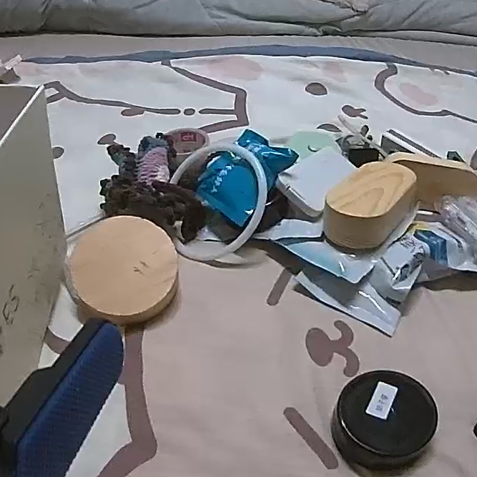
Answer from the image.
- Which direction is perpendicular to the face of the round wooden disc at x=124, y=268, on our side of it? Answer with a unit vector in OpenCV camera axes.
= [0.11, -0.52, -0.85]
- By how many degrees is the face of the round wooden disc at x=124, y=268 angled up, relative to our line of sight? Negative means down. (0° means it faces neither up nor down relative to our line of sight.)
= 27
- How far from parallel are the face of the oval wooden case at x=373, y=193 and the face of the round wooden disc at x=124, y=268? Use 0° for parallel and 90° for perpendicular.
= 25 degrees
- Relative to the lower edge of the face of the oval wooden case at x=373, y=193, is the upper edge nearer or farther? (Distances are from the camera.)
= farther
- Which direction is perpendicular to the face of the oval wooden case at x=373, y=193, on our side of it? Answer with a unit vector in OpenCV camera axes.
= [-0.03, -0.82, -0.58]
